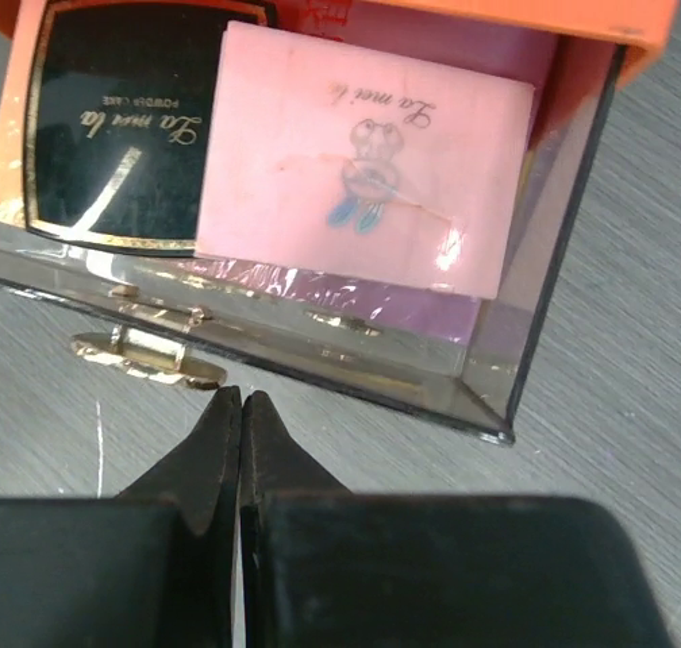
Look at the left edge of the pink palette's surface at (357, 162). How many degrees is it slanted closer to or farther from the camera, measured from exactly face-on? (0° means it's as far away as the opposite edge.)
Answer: Closer to the camera by 11°
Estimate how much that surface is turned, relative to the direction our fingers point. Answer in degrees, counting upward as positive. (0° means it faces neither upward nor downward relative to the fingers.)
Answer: 45
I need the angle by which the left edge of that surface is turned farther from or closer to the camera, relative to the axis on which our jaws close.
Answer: 0°
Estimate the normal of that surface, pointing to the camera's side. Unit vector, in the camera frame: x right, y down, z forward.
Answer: x=0.16, y=0.07, z=-0.98
